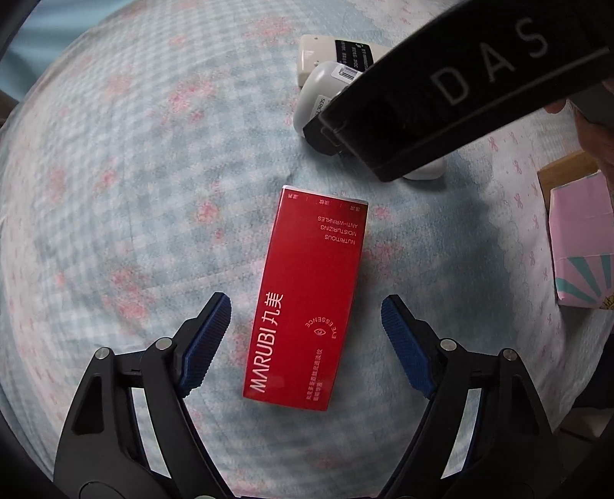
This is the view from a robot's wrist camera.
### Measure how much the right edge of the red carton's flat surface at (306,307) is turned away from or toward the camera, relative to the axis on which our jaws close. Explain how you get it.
Normal (right, down, forward): x=0.04, y=-0.11, z=-0.99
Line between the fingertips: x=1.00, y=0.01, z=0.01
Result: 1 deg away

